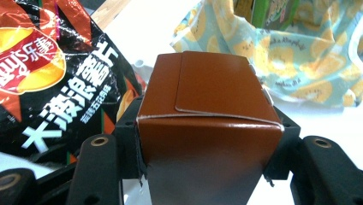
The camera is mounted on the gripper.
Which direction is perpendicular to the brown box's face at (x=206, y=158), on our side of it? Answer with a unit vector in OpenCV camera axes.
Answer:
[-0.03, 0.58, -0.81]
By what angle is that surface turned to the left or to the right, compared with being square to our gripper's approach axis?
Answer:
to the left by 2°
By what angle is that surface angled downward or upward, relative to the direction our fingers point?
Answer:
downward by 18°
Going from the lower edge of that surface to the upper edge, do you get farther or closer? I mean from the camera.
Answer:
closer
